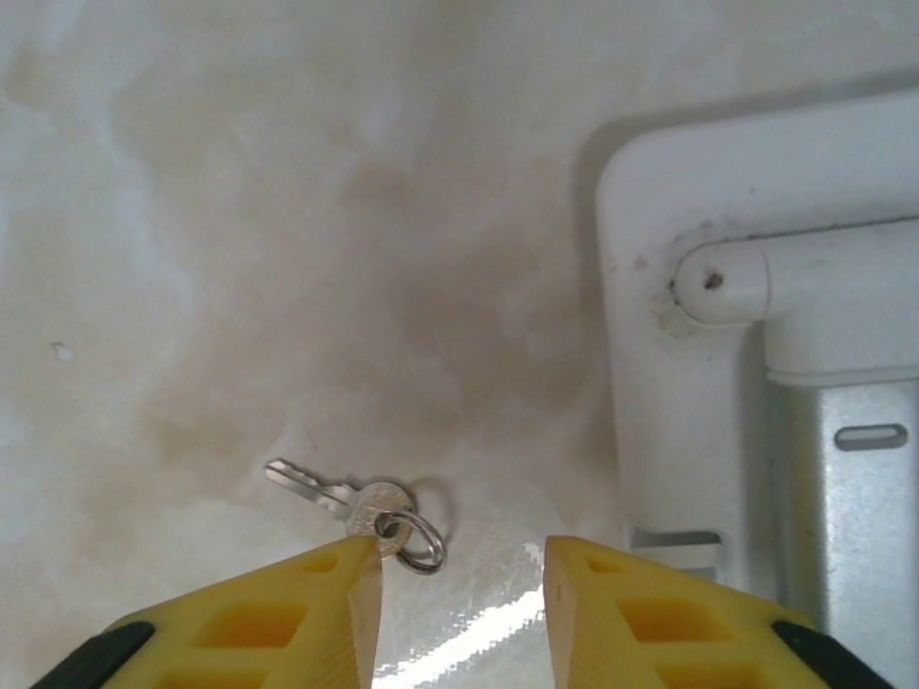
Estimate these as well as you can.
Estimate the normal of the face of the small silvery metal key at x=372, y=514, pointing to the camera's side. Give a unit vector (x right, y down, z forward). (-0.17, 0.13, -0.98)
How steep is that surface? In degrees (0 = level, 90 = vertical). 0°
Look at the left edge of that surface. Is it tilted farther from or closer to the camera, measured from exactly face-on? farther
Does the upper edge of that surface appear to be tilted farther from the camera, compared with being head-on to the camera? no
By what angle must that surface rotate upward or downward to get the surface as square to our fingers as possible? turn it down by 18°
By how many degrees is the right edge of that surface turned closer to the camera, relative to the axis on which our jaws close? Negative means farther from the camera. 10
